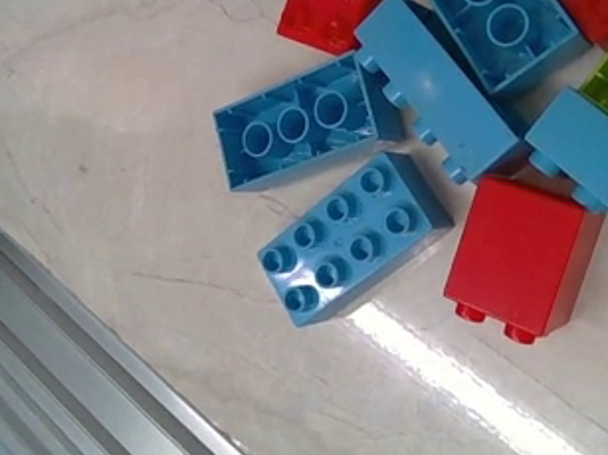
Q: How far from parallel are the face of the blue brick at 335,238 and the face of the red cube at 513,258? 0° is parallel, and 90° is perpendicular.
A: 1°
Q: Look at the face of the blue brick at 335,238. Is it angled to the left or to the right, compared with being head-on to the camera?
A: to the left
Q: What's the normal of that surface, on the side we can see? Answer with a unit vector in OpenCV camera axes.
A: x=-0.53, y=0.00, z=-0.85
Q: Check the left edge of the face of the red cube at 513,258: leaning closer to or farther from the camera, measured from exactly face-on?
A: farther from the camera
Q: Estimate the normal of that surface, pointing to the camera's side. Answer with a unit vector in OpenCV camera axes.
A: x=-0.52, y=0.02, z=-0.85
